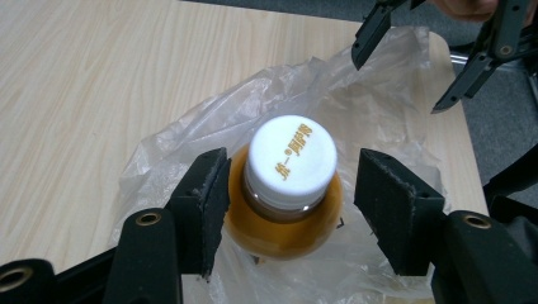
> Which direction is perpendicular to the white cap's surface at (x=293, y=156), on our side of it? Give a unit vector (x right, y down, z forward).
x=0.06, y=-0.40, z=-0.92
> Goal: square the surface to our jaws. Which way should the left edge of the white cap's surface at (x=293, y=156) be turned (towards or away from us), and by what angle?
Turn it 3° away from us.
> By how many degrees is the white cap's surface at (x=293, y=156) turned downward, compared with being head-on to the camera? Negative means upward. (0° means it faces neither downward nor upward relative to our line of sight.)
-23
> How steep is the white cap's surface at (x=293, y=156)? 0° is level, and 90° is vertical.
2°.
